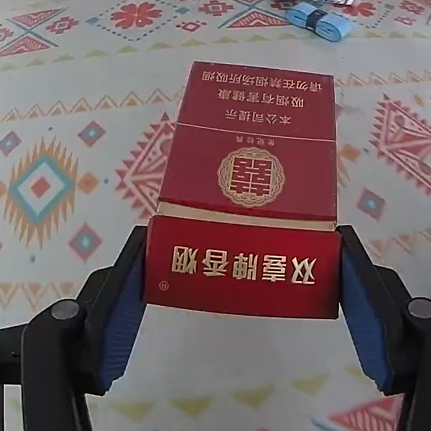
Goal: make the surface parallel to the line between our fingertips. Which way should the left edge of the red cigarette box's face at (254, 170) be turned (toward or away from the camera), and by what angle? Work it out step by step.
Normal (right, down, forward): x=-0.03, y=-0.41, z=-0.91
Line between the fingertips: x=1.00, y=0.01, z=-0.06
Result: turn it away from the camera by 1°
